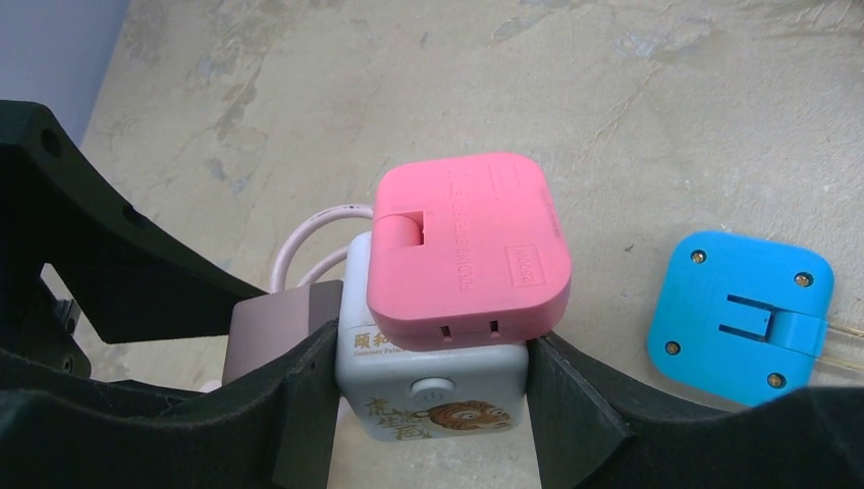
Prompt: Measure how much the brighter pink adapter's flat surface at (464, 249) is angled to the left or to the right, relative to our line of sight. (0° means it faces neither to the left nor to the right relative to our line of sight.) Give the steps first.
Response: Normal (right, down, forward): (-0.18, -0.64, -0.75)
Result: To the left by 9°

